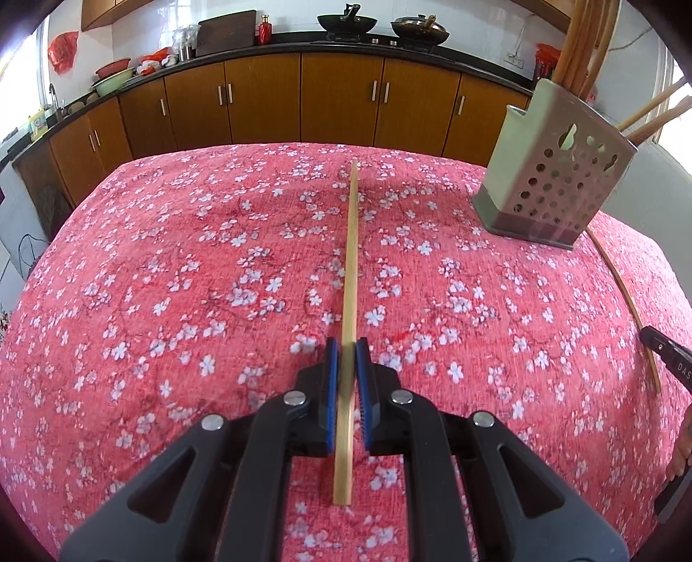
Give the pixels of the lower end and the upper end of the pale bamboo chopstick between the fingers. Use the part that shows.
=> (x=340, y=504) and (x=355, y=158)
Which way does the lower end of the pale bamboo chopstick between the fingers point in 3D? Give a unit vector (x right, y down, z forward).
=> x=-0.04, y=0.77, z=-0.63
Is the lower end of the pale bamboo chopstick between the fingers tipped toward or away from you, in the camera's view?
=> Toward.
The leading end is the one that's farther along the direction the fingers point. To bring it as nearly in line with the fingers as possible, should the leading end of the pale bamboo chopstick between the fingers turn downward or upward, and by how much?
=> Turn it 36° down.
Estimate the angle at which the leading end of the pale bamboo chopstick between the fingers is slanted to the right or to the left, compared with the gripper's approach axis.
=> 3° right.
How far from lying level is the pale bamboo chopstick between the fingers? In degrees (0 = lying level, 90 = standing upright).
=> 0°.
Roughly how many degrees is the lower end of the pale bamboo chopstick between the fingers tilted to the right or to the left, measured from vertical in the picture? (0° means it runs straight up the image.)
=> 2° left.
